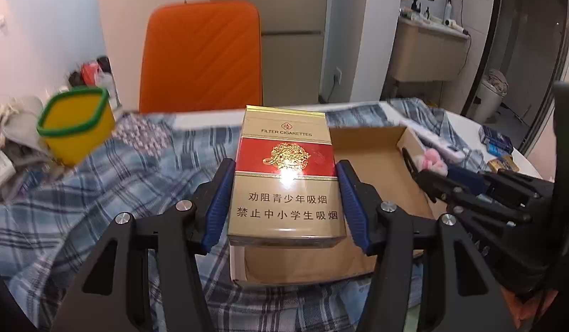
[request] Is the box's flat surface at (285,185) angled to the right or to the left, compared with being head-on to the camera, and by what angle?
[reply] Right by 7 degrees
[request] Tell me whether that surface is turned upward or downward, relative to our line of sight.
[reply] Up
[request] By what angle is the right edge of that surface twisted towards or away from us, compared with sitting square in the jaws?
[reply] Away by 6 degrees
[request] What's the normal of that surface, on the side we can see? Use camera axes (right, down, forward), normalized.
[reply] x=0.11, y=-0.52, z=-0.85
